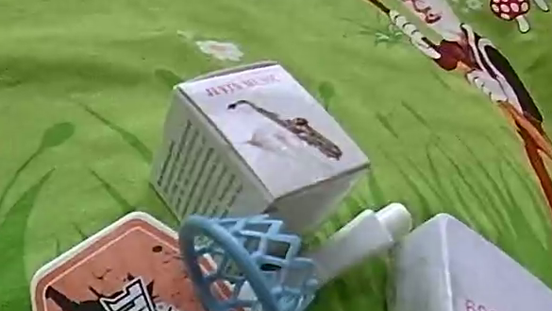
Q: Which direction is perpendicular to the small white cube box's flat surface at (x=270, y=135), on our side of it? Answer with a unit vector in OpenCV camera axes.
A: [0.40, -0.62, -0.67]
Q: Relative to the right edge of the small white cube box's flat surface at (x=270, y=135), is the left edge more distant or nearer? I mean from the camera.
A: Nearer
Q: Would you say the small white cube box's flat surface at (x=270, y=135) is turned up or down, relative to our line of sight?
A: Up
